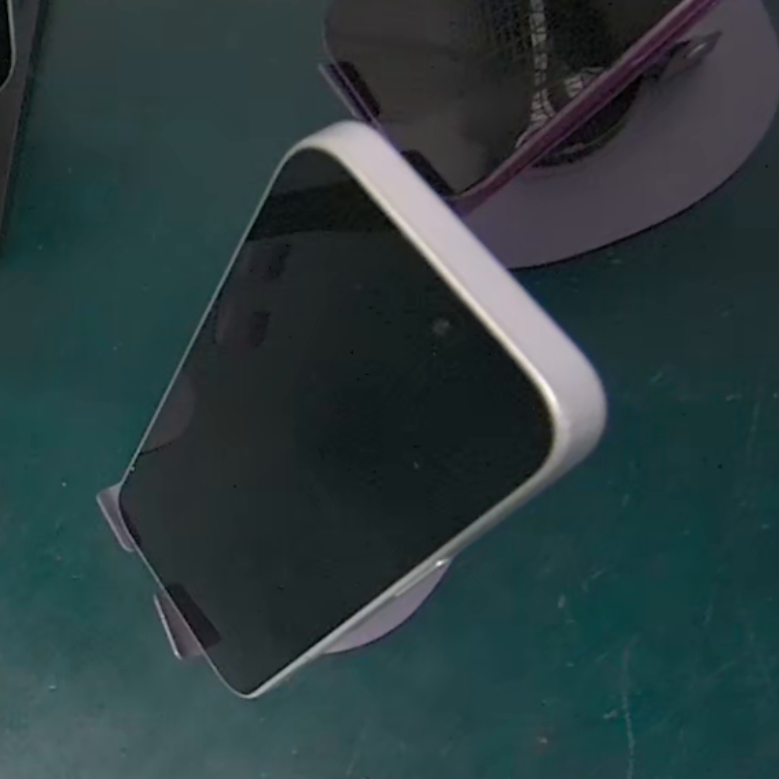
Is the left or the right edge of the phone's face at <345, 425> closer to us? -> the right edge
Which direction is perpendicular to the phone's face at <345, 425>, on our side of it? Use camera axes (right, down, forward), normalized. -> x=-0.74, y=0.35, z=-0.57
